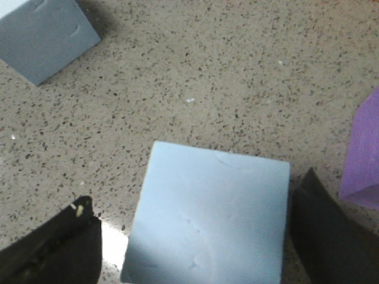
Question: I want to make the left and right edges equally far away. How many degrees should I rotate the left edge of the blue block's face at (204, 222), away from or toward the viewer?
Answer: turn it toward the viewer by 4 degrees

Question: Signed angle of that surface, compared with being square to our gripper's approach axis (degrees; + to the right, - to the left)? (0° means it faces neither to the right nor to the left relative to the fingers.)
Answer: -7

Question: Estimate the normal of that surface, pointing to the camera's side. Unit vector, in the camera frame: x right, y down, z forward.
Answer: [-0.11, -0.33, -0.94]

